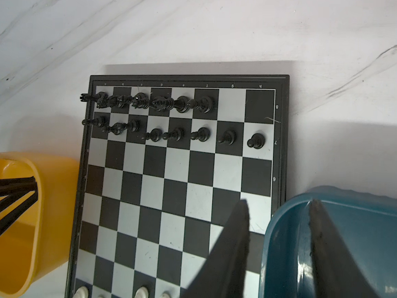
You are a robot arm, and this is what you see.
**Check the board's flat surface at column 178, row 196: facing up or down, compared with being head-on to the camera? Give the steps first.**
Normal (right, down, forward): (-0.60, 0.11, -0.79)
Result: Down.

